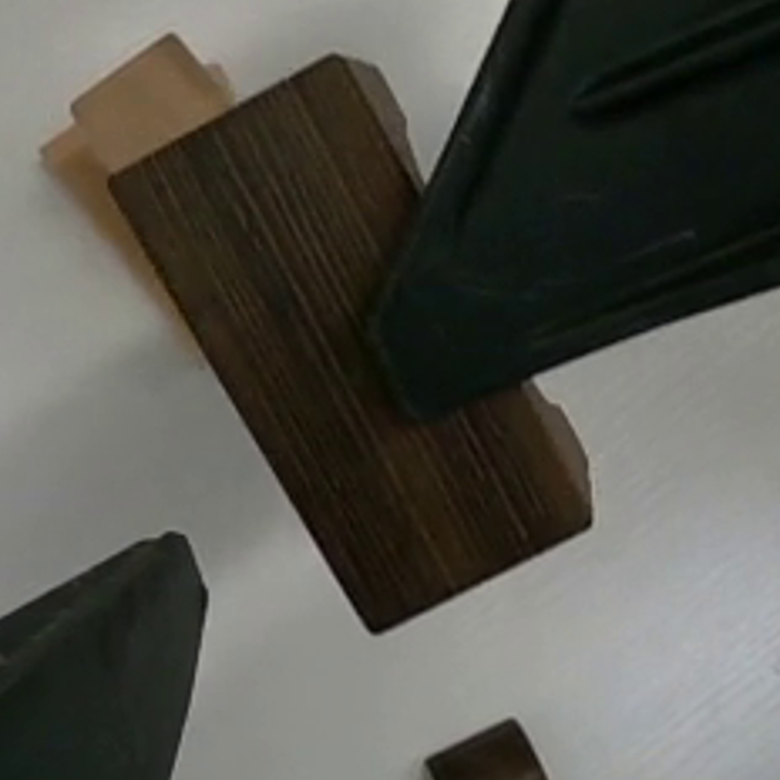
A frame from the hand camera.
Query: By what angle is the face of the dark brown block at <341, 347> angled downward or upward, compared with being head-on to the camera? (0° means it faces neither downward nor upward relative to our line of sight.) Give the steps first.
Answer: Normal (right, down, forward): (-0.10, 0.14, -0.98)
Result: Down by 6 deg
